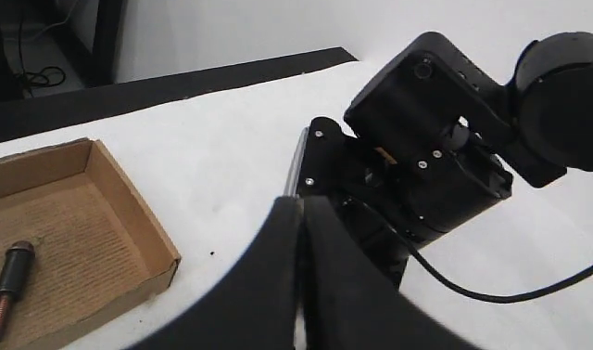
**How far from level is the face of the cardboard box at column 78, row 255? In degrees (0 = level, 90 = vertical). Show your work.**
Normal (right, down, forward): (0.31, -0.69, -0.65)
Up: (0.31, -0.69, -0.65)
Result: 0°

